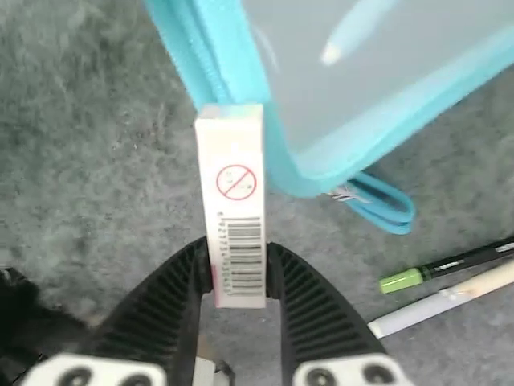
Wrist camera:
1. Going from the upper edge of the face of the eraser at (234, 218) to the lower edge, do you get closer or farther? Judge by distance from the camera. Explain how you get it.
Normal (right, down, forward): [-0.05, 0.52, -0.85]
Result: Farther
